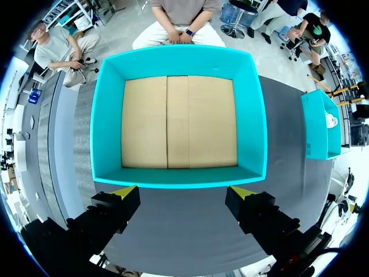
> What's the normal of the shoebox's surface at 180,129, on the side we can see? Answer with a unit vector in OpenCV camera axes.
x=0.02, y=-0.03, z=-1.00
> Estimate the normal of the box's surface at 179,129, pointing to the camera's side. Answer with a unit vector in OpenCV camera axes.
x=0.02, y=-0.03, z=-1.00
